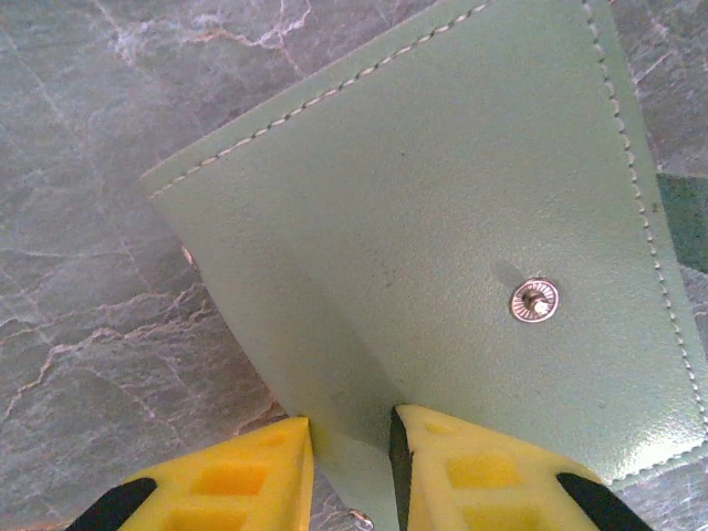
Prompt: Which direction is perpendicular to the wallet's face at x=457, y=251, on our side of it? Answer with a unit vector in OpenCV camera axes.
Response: (0.04, 0.32, -0.95)

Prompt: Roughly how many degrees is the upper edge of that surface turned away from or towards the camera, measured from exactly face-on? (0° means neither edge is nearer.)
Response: Towards by 18°.

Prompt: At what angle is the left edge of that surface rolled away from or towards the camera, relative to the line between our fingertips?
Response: Towards by 3°.

